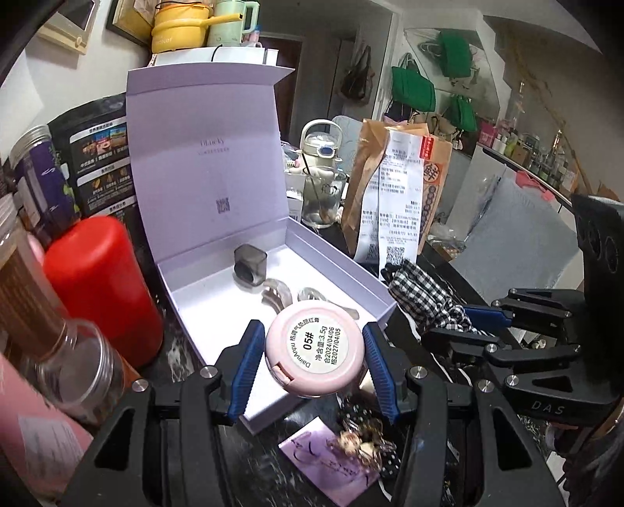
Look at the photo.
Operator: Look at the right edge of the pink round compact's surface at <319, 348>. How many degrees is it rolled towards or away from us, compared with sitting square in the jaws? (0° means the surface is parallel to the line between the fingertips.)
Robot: away by 9 degrees
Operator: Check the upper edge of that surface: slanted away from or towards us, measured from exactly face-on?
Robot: away
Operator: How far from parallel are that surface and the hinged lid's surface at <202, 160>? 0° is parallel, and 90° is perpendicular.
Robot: 57 degrees
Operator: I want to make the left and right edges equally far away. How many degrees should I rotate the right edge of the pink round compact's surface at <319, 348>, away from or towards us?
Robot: turn it towards us by 13 degrees
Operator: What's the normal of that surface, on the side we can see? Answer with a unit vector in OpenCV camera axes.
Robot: [0.18, -0.61, -0.77]
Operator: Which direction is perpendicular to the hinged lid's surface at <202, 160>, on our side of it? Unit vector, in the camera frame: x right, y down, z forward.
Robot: [0.68, 0.21, -0.71]
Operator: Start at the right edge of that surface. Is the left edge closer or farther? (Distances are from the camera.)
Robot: closer
